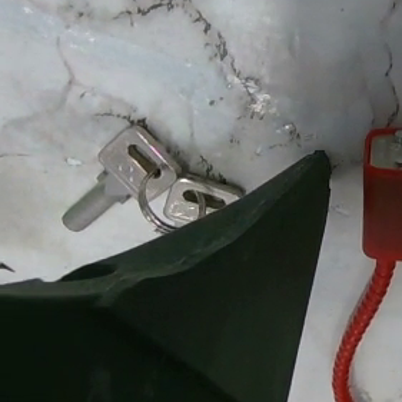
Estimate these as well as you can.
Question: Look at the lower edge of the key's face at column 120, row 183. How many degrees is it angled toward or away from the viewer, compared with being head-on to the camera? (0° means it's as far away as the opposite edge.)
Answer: 42° away

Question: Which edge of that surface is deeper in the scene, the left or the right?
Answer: left

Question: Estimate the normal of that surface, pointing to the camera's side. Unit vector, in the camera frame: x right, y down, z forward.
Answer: [-0.30, 0.64, -0.71]

